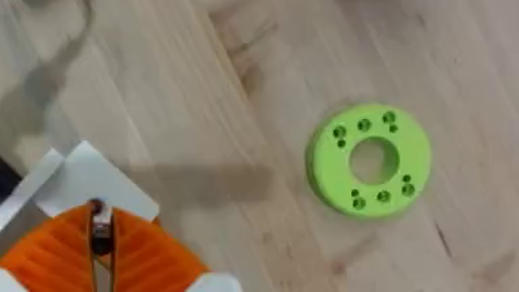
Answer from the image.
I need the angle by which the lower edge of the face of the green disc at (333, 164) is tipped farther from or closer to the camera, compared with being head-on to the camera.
Closer by 2 degrees.

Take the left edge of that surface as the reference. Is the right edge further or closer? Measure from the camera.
Further.

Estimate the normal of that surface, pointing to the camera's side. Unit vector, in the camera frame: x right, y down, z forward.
[0.27, -0.07, -0.96]

